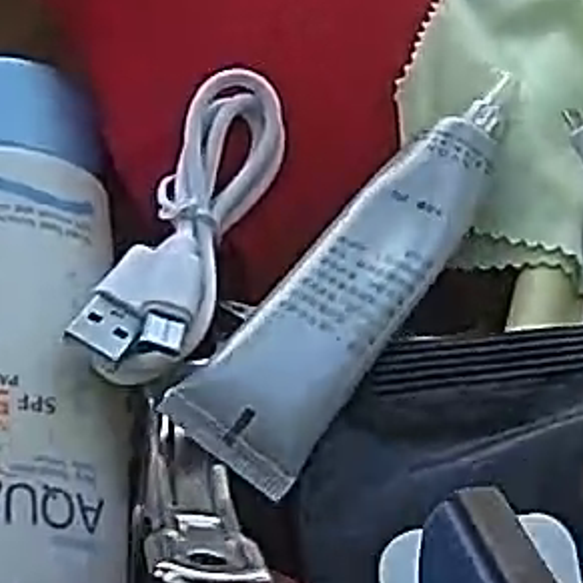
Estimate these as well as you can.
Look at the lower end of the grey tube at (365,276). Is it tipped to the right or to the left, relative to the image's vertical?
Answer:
left
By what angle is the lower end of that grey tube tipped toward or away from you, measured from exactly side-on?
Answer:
29° toward
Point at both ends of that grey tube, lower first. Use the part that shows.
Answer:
(215,463) and (510,85)
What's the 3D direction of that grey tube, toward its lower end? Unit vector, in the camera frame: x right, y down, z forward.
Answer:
[-0.57, 0.70, -0.43]
